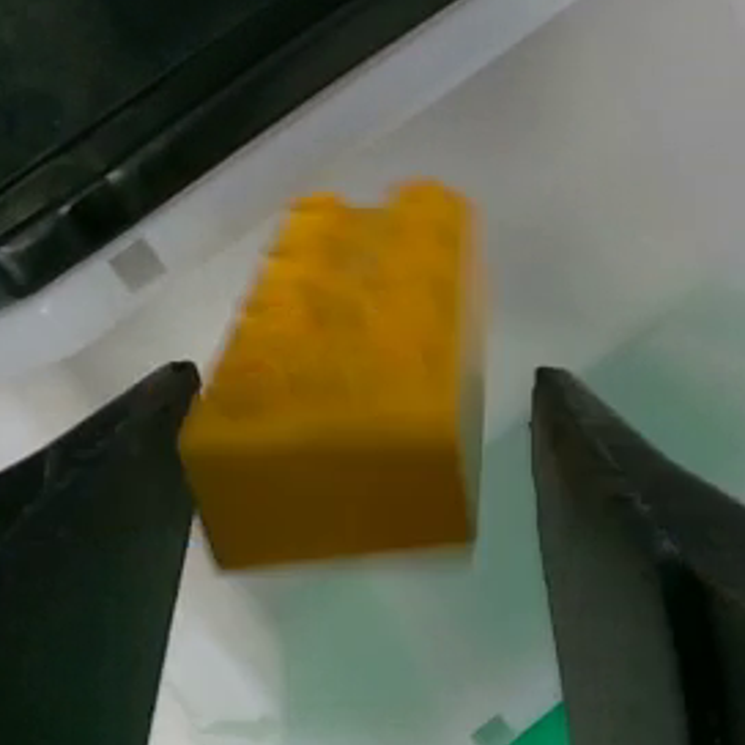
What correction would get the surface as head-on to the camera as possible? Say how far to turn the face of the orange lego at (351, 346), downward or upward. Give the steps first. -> Normal (right, down, forward): (-0.04, -0.84, -0.54)
Result: Turn it 58° down.
